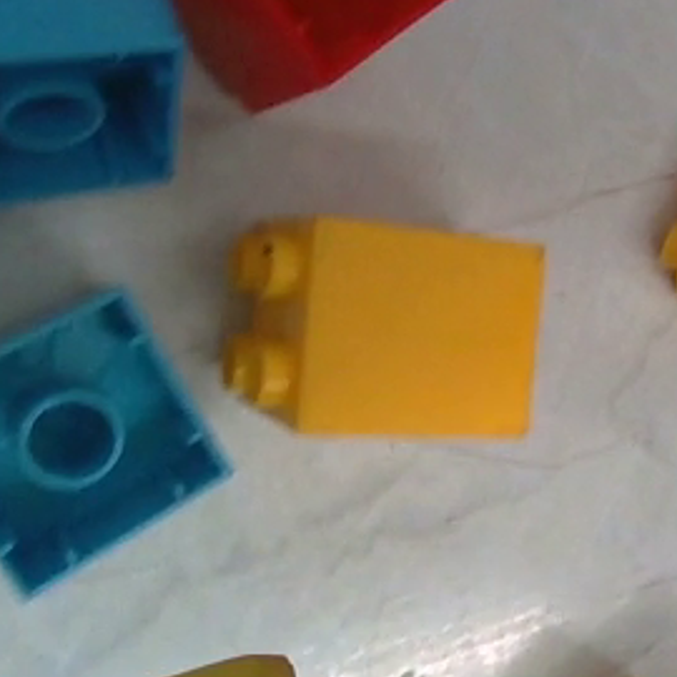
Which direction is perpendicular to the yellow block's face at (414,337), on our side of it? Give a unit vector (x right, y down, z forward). (0.32, 0.08, -0.94)
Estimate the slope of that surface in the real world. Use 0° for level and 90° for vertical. 0 deg.
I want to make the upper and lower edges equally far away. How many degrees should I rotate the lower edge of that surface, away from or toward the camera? Turn it toward the camera by 5 deg.
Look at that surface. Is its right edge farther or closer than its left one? Farther.
